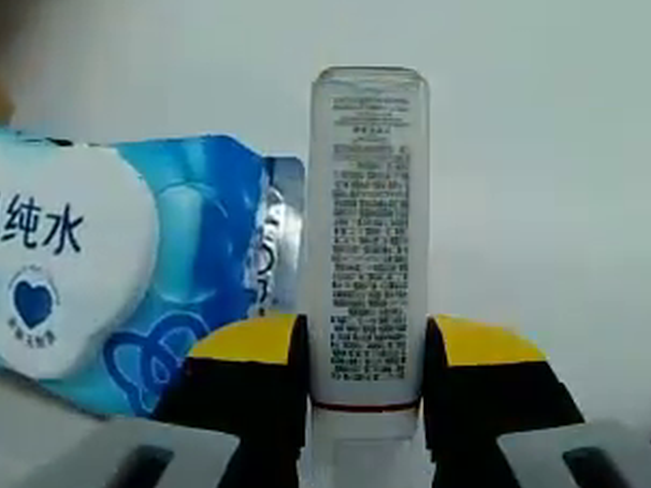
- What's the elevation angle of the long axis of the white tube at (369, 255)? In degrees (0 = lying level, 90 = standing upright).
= 20°.
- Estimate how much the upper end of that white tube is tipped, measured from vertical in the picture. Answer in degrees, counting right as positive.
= 1
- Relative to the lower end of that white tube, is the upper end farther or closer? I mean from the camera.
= Closer.
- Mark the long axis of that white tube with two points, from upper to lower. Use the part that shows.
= (372, 67) and (364, 440)
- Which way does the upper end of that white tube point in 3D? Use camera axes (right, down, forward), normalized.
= [0.02, -0.99, -0.12]
